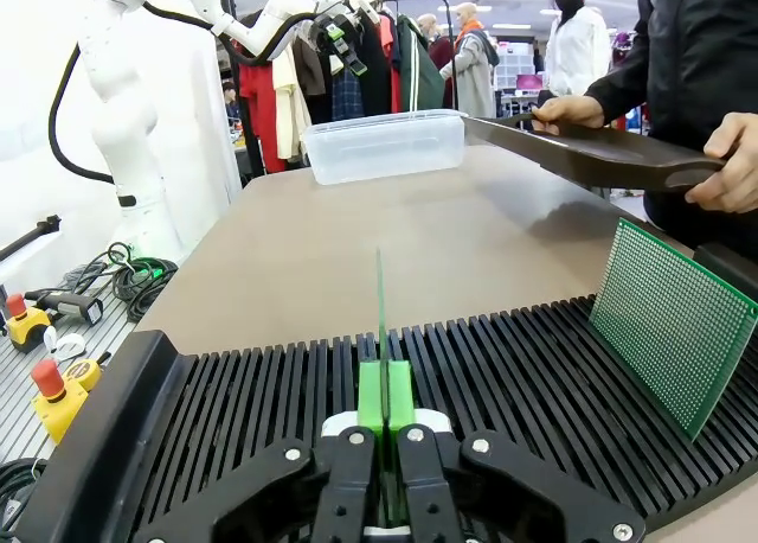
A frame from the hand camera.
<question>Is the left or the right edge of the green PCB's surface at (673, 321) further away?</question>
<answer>the left edge</answer>
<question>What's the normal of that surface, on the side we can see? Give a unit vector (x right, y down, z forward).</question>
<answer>[-0.99, -0.06, -0.14]</answer>
